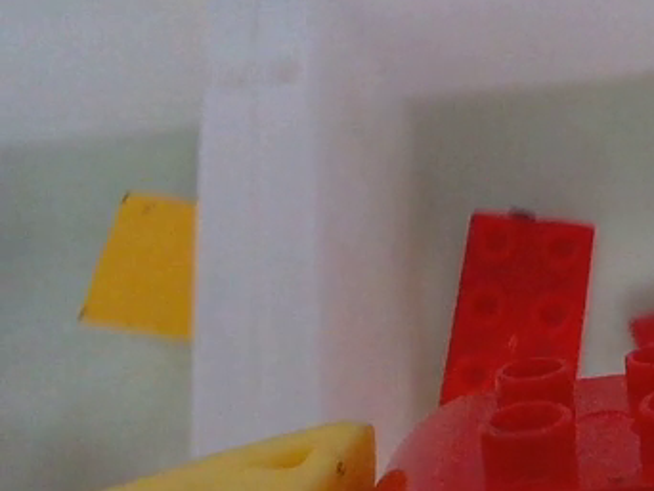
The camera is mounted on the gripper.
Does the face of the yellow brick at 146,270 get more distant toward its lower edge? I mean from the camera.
no
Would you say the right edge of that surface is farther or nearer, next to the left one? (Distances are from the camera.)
nearer
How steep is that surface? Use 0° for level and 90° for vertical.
3 degrees
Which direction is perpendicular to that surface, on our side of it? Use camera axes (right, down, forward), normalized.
x=-0.33, y=-0.17, z=-0.93
